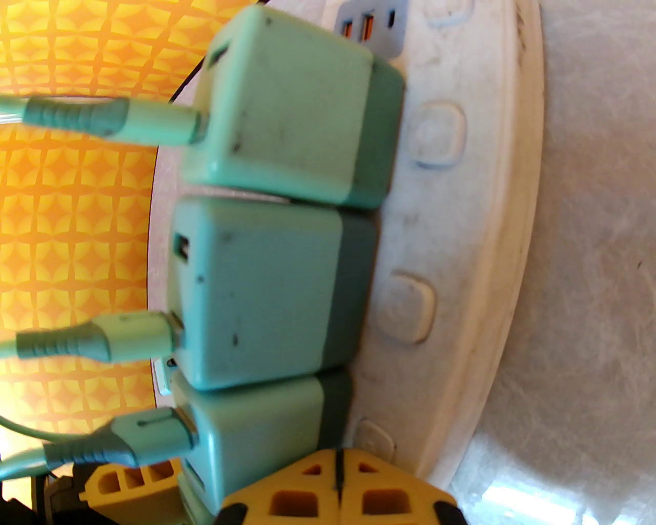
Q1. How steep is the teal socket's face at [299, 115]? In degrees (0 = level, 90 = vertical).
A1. 82°

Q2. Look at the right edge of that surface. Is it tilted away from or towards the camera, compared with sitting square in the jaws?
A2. Away

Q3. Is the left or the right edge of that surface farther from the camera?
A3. The right edge

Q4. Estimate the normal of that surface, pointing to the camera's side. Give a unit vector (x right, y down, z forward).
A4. [0.53, 0.17, -0.83]

